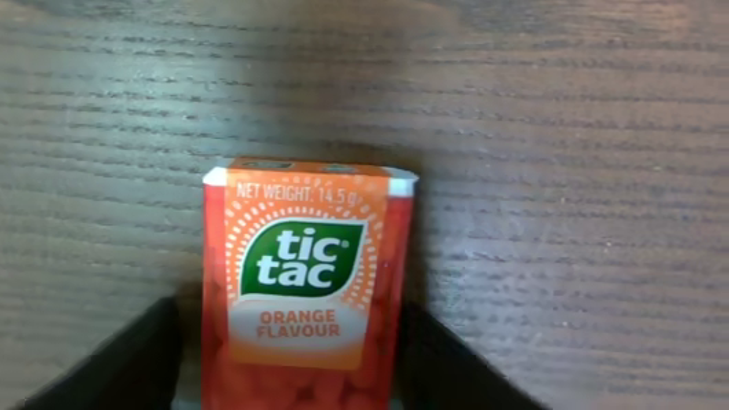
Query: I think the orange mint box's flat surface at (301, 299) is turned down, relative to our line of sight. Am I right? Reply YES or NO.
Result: YES
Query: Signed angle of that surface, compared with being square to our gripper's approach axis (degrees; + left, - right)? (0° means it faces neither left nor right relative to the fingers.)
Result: -5
